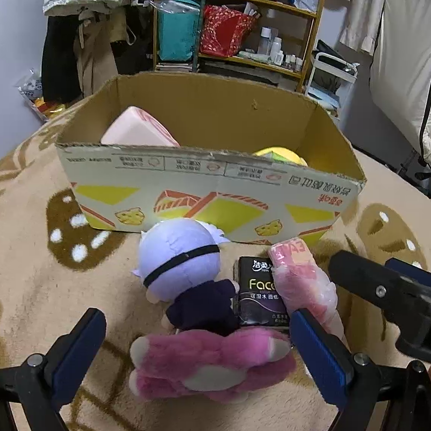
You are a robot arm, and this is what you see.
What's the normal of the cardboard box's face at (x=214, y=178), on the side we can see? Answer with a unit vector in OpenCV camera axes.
[-0.01, 0.81, -0.58]
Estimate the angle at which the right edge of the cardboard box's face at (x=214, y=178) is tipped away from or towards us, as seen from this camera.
1 deg towards us
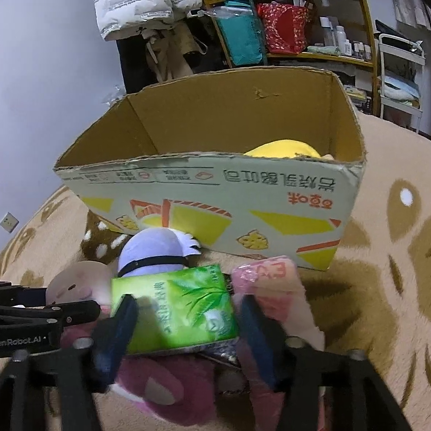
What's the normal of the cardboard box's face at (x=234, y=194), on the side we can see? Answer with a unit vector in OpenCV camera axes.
[-0.30, 0.80, -0.52]
